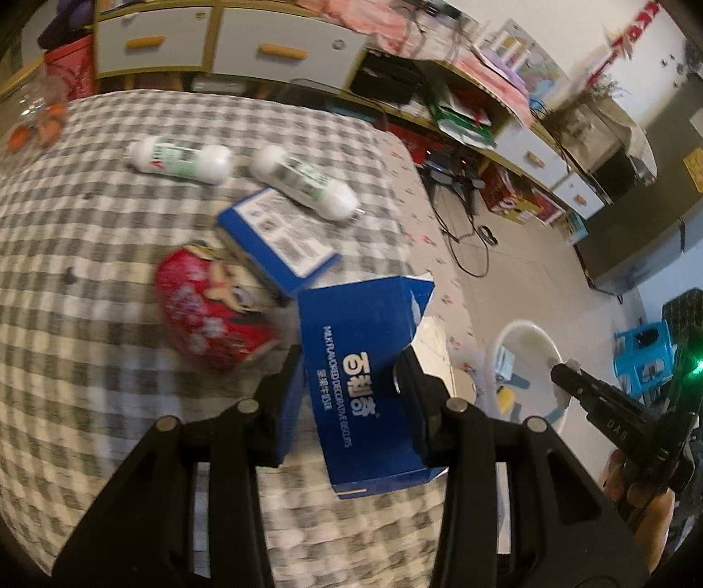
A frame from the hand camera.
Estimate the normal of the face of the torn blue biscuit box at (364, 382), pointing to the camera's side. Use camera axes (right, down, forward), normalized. [0.00, -0.23, -0.97]
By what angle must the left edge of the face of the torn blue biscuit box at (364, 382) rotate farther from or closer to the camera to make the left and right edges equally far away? Turn it 3 degrees farther from the camera
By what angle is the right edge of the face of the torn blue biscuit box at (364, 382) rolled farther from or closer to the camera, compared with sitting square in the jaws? 1 degree closer
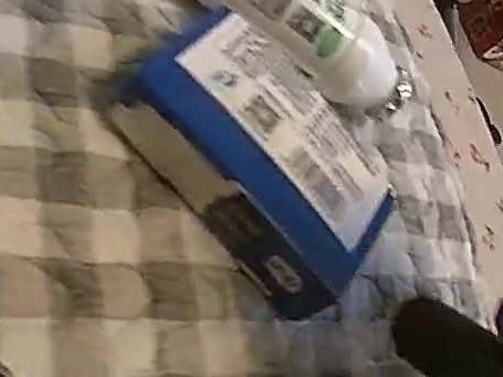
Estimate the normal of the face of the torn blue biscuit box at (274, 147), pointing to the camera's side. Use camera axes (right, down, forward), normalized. [0.55, -0.41, -0.73]
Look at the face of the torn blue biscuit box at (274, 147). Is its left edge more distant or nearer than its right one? Nearer
